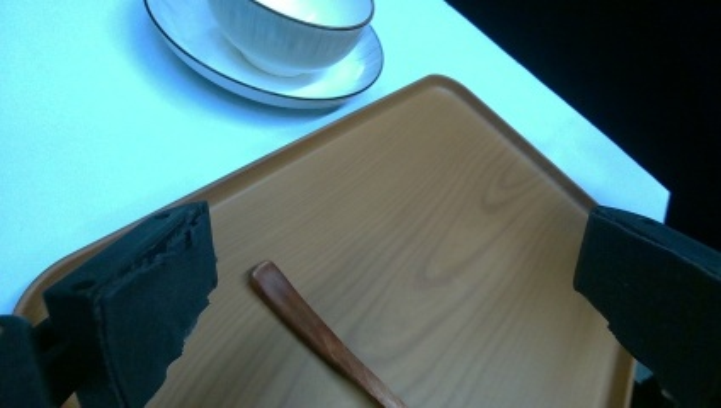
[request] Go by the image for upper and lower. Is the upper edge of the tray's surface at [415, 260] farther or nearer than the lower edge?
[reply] farther
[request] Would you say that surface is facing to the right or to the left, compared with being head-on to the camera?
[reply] to the right
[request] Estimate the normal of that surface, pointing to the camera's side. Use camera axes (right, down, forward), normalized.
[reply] x=0.38, y=-0.54, z=-0.75
